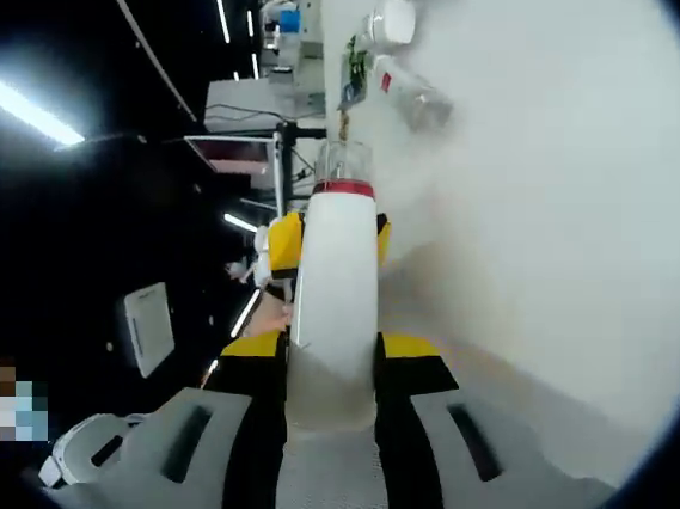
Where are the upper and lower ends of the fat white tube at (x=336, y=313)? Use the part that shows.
(x=346, y=192) and (x=324, y=432)
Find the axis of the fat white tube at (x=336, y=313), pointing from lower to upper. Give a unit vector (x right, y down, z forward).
x=0.08, y=-0.96, z=0.26
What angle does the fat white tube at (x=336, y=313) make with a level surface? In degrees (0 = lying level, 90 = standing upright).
11°.
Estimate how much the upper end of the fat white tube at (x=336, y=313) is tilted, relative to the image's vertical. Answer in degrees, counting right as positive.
5
